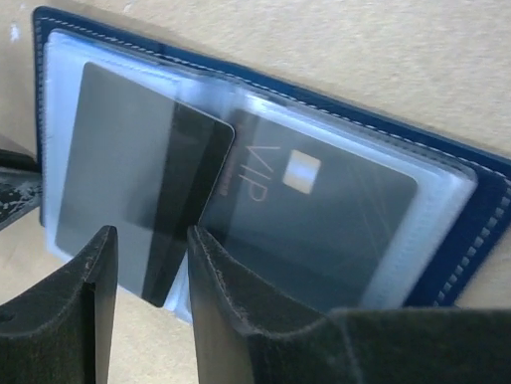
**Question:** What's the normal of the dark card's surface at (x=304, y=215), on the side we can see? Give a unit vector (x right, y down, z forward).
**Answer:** [-0.37, 0.34, -0.87]

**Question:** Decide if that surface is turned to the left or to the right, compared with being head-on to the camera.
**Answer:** left

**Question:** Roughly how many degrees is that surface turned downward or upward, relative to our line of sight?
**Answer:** down by 23 degrees

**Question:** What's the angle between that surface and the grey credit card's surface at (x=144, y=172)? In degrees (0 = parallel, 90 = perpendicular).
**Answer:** 1 degree

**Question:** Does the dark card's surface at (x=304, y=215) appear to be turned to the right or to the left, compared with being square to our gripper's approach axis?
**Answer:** left

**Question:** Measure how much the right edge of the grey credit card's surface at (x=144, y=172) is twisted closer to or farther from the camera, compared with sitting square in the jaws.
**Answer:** closer by 33 degrees

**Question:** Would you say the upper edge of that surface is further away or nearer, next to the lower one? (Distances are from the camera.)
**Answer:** nearer

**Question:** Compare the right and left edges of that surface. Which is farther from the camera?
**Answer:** left

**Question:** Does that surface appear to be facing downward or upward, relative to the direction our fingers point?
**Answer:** up

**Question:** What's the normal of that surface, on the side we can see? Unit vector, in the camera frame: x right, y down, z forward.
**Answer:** [-0.37, 0.35, -0.86]

